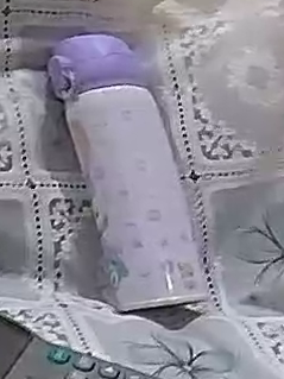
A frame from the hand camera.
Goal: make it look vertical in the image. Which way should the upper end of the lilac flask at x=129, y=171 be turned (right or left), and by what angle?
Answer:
turn it right by 17°
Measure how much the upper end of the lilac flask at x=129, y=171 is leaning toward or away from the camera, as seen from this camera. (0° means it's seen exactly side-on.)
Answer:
away from the camera by 11°
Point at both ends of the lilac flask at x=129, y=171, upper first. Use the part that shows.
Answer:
x=81, y=35 and x=167, y=311
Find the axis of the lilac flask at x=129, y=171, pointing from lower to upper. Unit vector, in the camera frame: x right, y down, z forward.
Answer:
x=-0.23, y=-0.96, z=0.16
